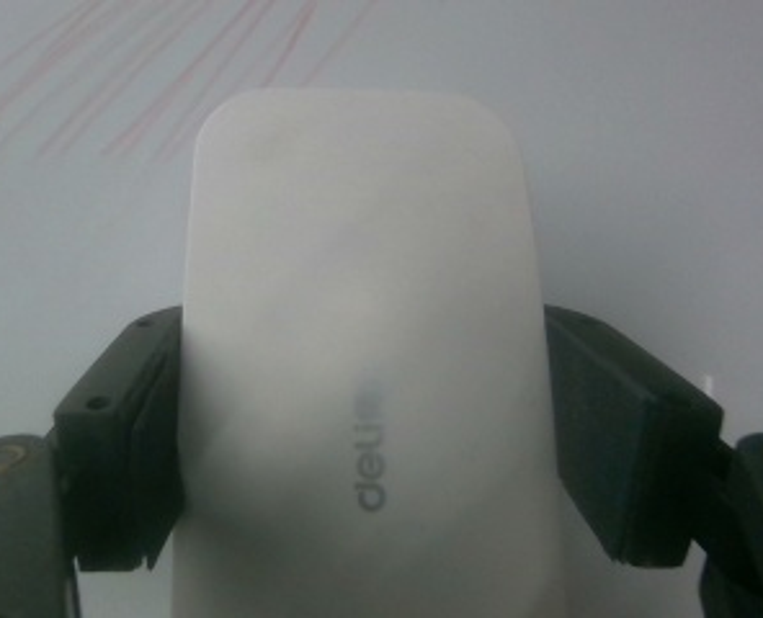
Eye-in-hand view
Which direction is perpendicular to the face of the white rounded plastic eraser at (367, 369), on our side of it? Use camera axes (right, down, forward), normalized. x=0.15, y=-0.21, z=-0.96
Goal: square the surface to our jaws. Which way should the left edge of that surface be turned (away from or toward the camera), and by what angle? Turn it 1 degree away from the camera.
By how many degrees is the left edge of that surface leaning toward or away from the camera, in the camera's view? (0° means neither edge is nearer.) 8 degrees toward.
